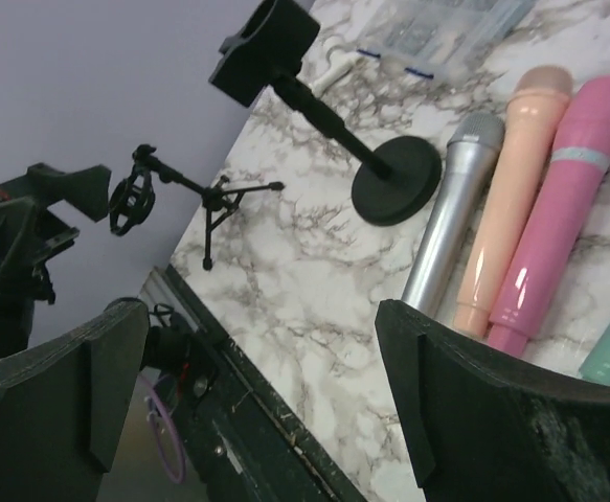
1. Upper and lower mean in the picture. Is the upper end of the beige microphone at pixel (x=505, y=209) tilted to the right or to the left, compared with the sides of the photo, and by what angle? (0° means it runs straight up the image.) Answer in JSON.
{"direction": "right", "degrees": 17}
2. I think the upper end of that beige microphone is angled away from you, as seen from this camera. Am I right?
yep
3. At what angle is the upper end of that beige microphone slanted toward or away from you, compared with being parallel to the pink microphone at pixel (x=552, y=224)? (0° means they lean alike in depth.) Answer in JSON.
{"direction": "away", "degrees": 2}
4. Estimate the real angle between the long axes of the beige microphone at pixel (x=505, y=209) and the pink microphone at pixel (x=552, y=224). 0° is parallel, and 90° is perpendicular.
3 deg
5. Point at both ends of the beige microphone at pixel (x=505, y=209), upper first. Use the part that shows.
(x=548, y=66) and (x=466, y=335)
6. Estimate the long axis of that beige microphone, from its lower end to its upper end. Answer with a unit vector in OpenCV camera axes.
x=0.33, y=-0.93, z=0.12
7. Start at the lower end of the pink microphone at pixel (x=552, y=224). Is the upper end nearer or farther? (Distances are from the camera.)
farther
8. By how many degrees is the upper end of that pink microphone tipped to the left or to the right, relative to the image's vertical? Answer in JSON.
{"direction": "right", "degrees": 19}
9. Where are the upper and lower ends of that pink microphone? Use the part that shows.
(x=604, y=75) and (x=507, y=353)
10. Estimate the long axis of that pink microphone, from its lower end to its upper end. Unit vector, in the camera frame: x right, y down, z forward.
x=0.35, y=-0.93, z=0.08
